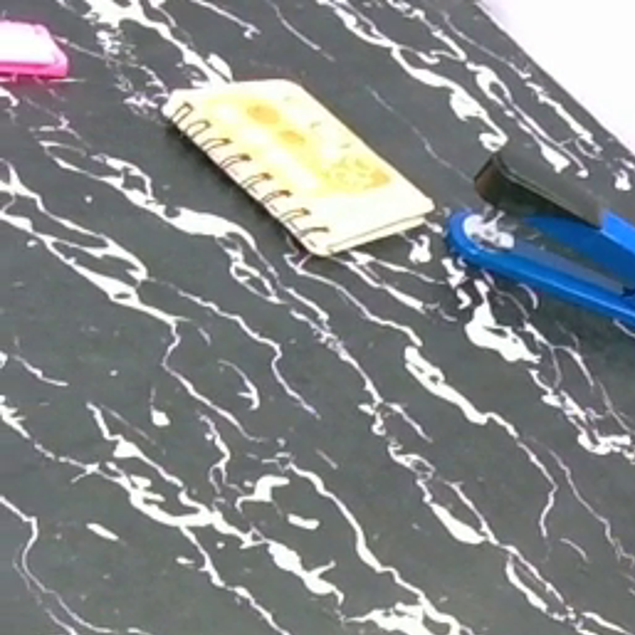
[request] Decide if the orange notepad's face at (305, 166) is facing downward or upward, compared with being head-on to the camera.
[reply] Upward.
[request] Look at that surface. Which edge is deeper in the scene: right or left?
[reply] The right edge.
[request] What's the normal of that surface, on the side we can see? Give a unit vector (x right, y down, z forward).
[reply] (0.25, -0.70, -0.67)
